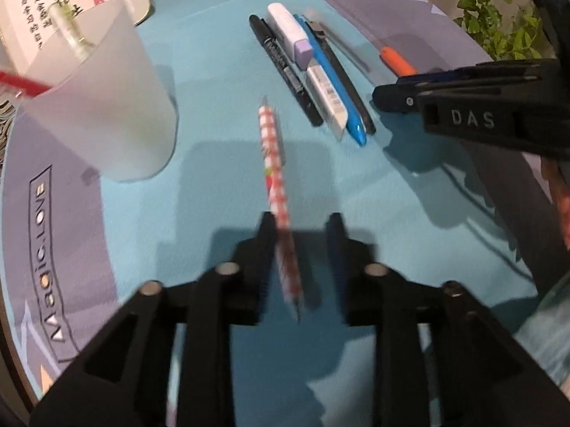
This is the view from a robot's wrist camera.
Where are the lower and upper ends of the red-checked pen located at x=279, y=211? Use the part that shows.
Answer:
x=297, y=321 and x=265, y=99
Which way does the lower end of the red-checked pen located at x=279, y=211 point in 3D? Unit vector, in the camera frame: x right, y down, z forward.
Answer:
(0.14, 0.96, -0.26)
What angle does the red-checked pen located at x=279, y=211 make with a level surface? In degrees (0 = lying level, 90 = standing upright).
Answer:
1°
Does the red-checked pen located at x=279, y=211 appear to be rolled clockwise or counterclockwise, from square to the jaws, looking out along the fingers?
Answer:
counterclockwise
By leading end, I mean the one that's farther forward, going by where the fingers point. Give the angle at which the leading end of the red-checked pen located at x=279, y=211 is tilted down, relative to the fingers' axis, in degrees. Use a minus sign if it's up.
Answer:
-47
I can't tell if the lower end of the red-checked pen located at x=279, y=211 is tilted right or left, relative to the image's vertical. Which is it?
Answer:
right
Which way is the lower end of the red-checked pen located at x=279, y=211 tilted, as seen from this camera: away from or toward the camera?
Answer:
toward
